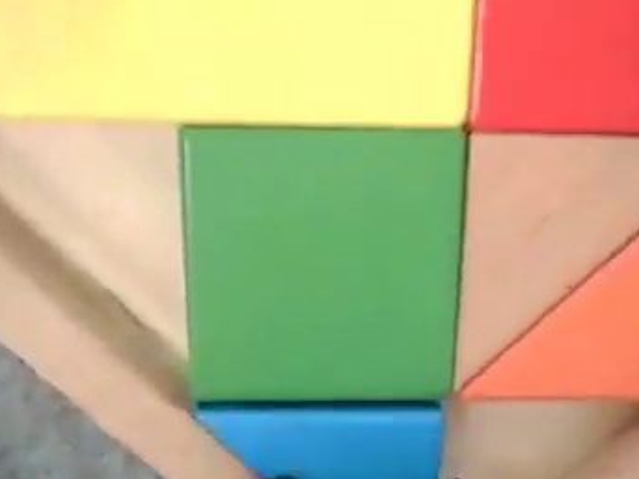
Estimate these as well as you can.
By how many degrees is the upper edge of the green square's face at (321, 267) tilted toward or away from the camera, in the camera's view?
13 degrees toward the camera.
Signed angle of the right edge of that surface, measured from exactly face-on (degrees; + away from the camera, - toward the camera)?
-1
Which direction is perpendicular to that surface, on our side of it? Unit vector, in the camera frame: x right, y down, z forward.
(-0.01, 0.20, -0.98)
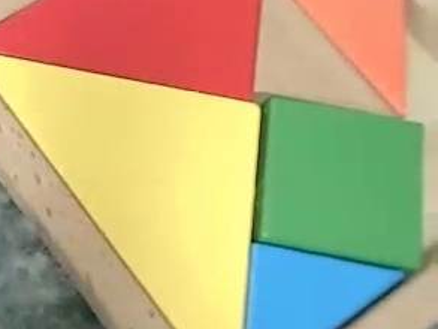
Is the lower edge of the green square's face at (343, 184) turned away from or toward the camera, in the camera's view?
Toward the camera.
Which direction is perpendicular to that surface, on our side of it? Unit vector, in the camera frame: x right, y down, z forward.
(0.34, -0.31, -0.89)
